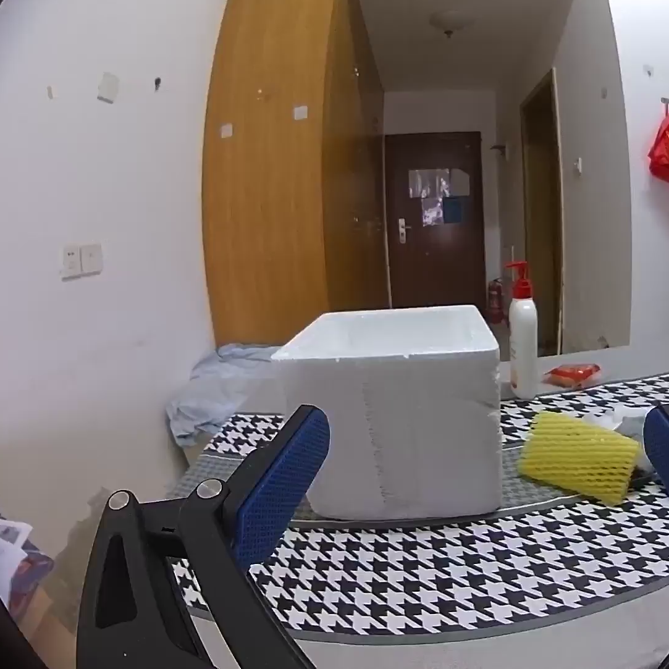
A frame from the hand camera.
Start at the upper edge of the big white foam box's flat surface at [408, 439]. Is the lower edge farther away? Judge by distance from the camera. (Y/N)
Y
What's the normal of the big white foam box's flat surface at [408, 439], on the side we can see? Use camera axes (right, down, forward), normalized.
(-0.23, 0.27, -0.94)
